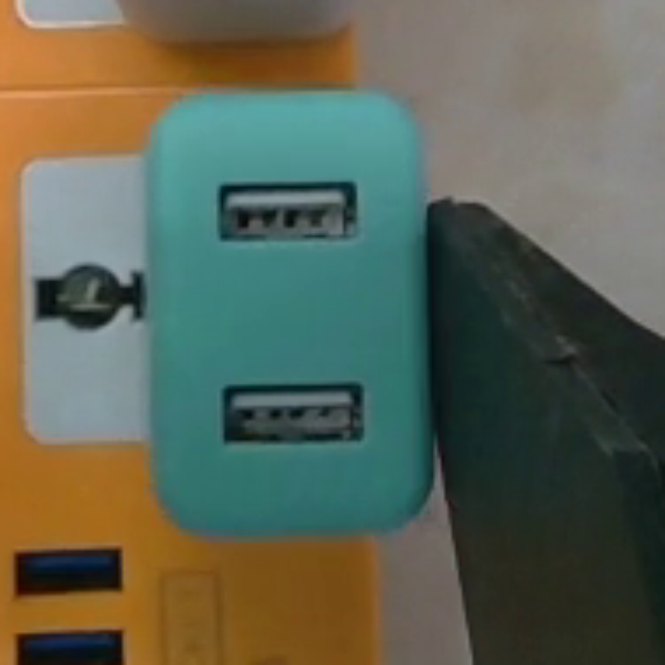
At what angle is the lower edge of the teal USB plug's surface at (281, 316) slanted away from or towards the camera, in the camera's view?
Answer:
away by 5°
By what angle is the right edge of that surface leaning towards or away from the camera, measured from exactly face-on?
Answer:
away by 2°
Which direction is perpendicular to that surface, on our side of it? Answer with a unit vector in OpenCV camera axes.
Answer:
(0.07, 0.09, -0.99)
